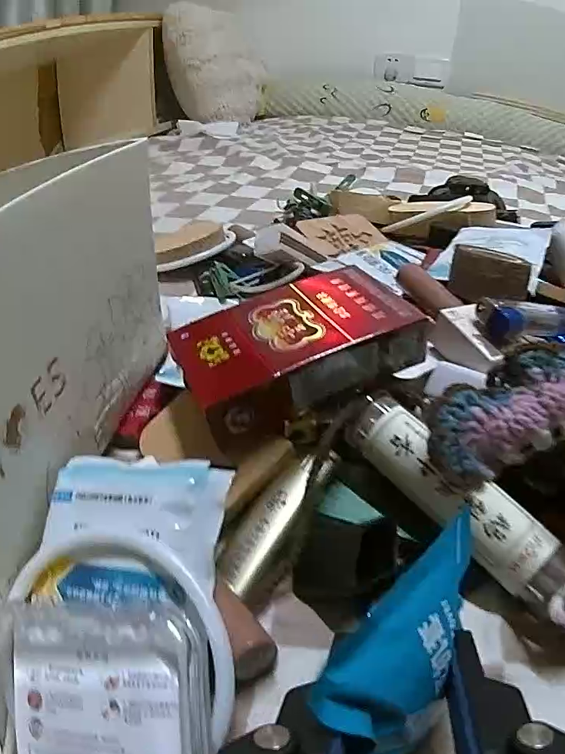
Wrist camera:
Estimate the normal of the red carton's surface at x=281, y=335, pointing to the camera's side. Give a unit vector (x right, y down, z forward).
(-0.14, -0.76, -0.64)
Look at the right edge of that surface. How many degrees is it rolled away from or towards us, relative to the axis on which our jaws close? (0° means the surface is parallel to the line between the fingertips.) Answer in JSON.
{"direction": "away", "degrees": 2}
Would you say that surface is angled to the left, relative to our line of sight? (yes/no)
Yes
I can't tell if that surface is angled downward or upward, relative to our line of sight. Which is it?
Up
